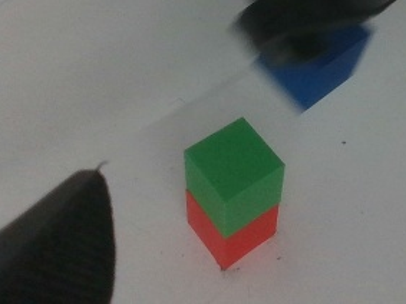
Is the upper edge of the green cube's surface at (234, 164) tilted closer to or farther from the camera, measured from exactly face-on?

farther

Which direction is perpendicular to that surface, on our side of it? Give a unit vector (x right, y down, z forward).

[-0.09, -0.55, -0.83]

